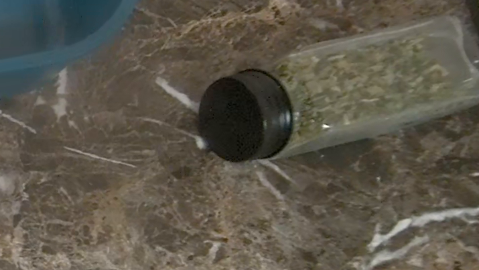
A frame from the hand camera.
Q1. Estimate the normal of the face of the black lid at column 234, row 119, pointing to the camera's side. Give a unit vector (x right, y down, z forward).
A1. [-0.76, 0.20, -0.62]

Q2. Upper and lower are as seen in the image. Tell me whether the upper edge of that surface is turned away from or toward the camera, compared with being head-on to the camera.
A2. Toward.

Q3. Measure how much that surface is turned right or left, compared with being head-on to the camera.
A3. 51° left.

